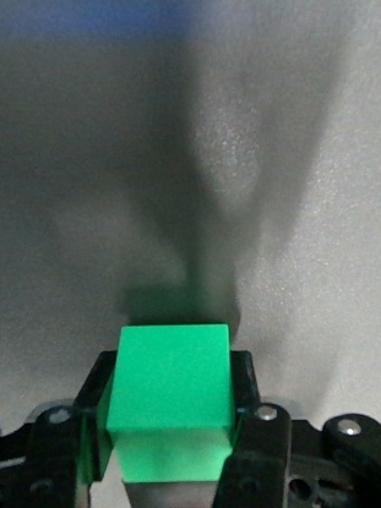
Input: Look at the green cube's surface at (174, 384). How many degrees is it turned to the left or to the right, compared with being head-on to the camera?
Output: Left by 5°
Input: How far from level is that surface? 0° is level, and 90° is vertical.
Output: 89°
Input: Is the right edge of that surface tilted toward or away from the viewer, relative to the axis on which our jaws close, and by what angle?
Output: Toward by 1°
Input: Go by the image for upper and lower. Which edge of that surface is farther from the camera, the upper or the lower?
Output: Upper
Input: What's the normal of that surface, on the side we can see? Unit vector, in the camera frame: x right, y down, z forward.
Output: (-0.05, -0.74, -0.67)
